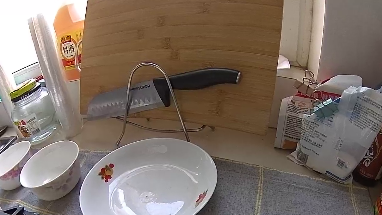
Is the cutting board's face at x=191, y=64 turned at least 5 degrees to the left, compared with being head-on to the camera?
Yes.
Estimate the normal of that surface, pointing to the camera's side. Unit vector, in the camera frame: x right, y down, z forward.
x=-0.37, y=0.04, z=-0.93
